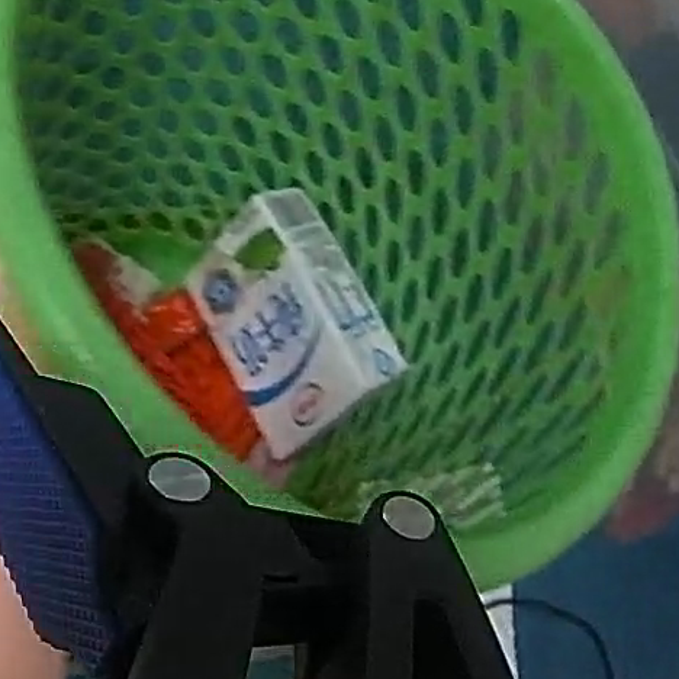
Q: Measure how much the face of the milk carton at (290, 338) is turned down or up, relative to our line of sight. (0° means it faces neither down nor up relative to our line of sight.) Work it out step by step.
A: Normal (right, down, forward): (-0.50, 0.15, -0.85)
Result: 10° down
